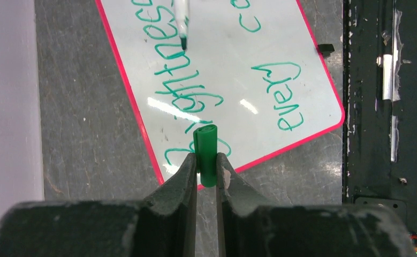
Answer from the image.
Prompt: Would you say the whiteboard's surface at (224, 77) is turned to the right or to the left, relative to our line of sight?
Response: to the right

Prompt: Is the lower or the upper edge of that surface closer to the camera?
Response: the lower edge

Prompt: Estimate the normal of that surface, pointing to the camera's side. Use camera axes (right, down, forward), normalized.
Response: [0.32, -0.19, -0.93]

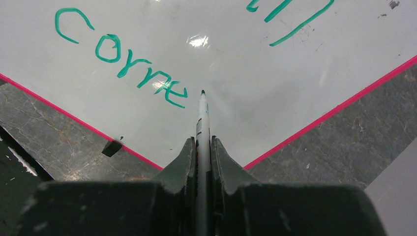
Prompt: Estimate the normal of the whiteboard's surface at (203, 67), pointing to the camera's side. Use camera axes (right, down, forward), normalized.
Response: [-0.12, 0.60, -0.79]

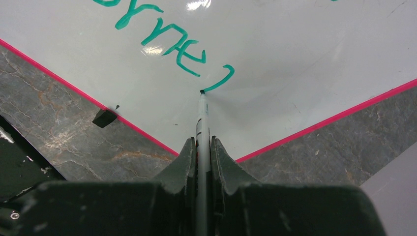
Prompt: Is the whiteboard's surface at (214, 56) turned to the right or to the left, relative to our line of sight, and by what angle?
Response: 9 deg to the left

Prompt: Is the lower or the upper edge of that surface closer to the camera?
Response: the upper edge

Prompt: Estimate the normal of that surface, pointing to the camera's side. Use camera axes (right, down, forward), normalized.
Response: [-0.16, 0.69, -0.71]

